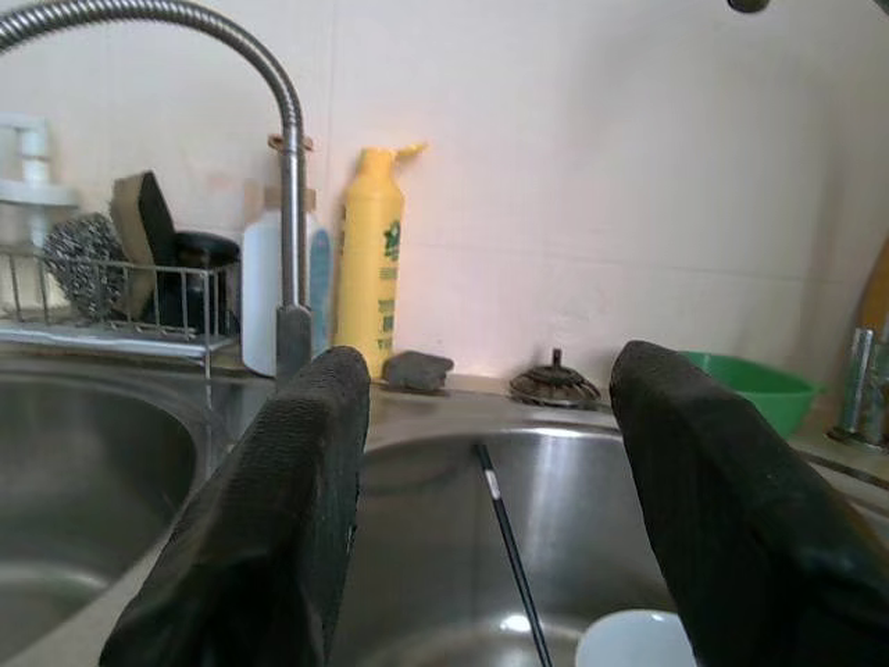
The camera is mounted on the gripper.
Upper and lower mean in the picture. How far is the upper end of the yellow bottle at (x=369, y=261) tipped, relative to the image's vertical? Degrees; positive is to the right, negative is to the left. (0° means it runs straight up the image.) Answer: 3
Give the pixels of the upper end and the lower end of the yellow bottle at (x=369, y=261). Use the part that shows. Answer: (x=376, y=140) and (x=362, y=376)
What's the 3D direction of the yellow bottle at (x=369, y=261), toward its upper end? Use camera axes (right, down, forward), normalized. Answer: [0.08, -0.99, -0.14]
